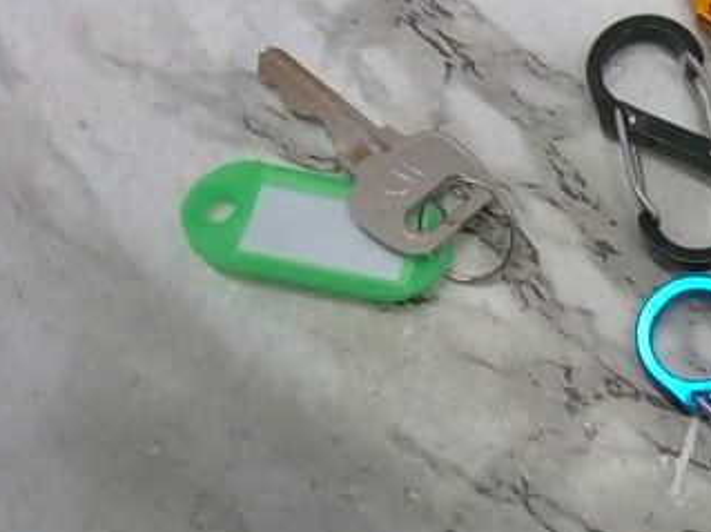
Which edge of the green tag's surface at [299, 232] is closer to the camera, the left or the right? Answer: right
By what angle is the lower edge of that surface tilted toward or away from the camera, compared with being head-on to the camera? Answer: toward by 29°
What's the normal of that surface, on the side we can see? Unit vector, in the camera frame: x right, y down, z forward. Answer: [-0.26, -0.44, -0.86]
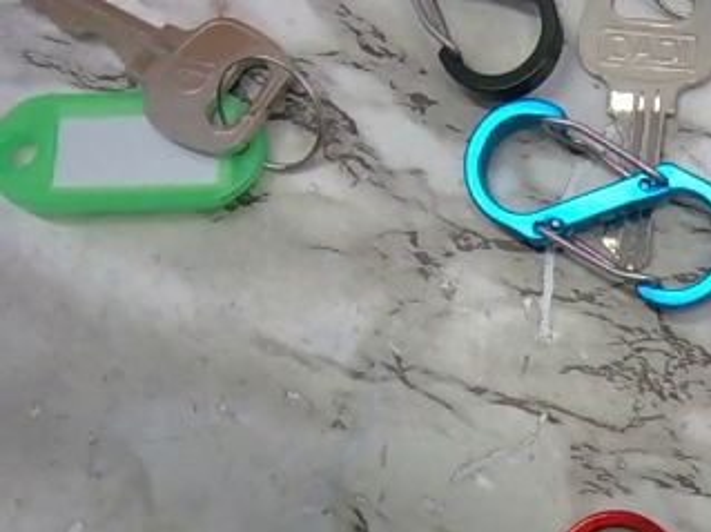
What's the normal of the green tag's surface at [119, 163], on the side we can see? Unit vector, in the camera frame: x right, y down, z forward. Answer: [-0.40, -0.35, -0.85]
